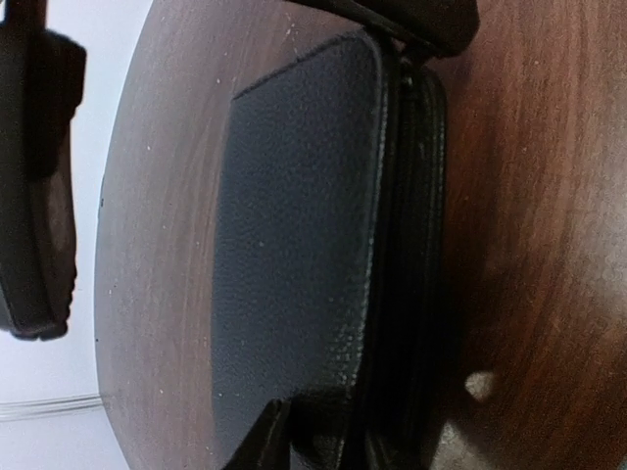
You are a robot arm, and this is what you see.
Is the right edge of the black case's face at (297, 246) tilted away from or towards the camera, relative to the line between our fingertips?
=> Towards.
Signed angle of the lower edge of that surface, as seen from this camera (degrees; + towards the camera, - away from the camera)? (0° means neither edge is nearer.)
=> 2
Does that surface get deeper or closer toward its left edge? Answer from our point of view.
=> Deeper.
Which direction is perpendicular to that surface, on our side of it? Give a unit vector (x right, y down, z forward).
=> (-0.76, -0.04, -0.65)
